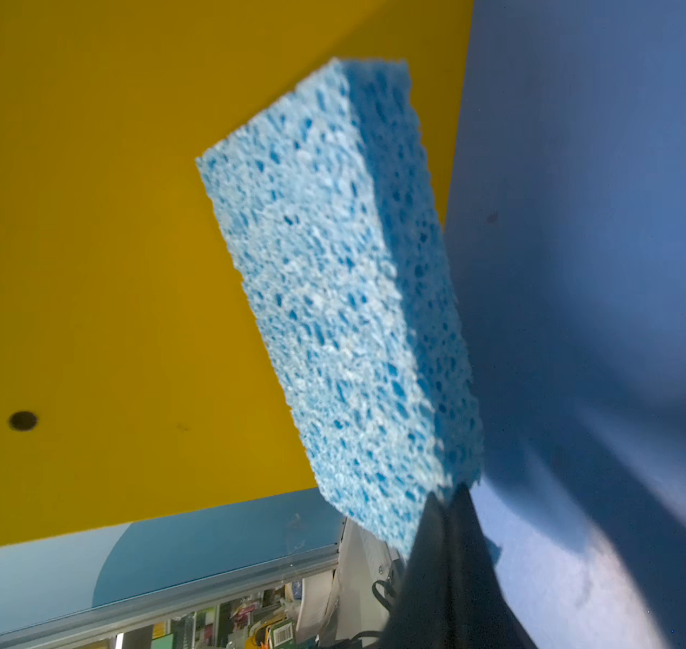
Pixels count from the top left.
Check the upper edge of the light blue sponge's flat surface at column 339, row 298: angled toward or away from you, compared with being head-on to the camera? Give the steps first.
Normal (right, down, forward): (-0.77, 0.37, -0.53)
Result: toward me
